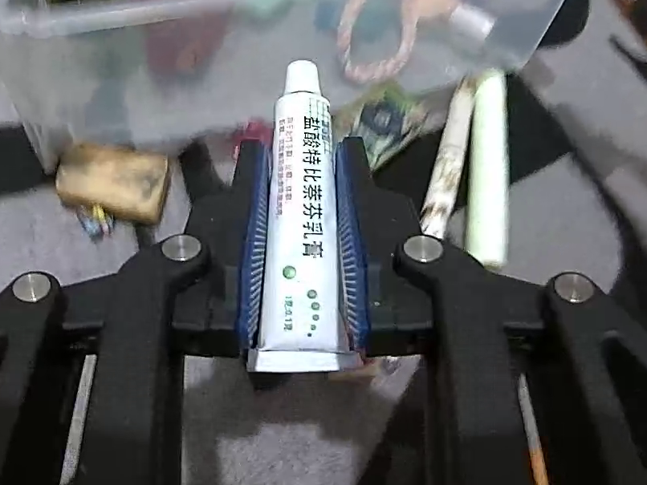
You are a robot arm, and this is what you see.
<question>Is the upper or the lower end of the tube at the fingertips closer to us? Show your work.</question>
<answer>Ends: upper (305, 60); lower (302, 375)
Axis, lower to upper (right, down, forward): [-0.02, -0.88, 0.47]
Result: lower</answer>
